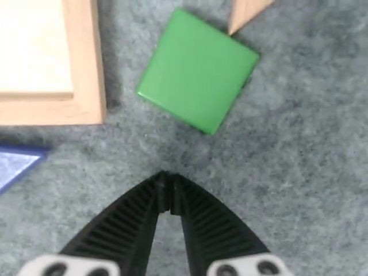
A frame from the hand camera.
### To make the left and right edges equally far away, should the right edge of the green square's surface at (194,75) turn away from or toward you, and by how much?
turn it 4° toward me

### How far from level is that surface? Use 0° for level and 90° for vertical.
1°

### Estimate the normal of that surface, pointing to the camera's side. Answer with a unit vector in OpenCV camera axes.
[0.03, 0.27, -0.96]

